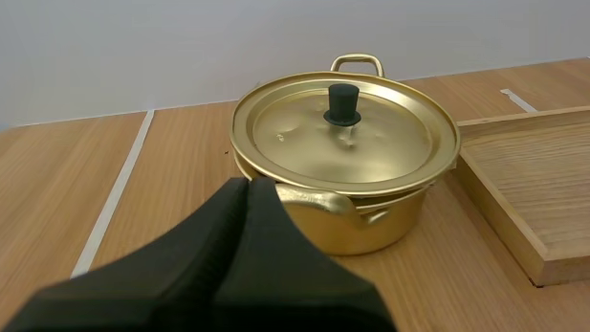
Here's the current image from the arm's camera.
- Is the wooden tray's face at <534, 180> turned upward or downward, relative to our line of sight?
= up
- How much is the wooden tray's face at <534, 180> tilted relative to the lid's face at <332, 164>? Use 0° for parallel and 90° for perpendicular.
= 4 degrees
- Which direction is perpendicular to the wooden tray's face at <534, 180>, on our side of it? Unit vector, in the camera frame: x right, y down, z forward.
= [-0.09, -0.78, -0.62]
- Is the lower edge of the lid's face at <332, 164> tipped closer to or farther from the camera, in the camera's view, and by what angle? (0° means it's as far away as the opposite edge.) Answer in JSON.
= {"direction": "closer", "degrees": 51}
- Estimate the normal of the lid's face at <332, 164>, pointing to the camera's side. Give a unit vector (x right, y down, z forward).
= [-0.02, -0.78, -0.63]
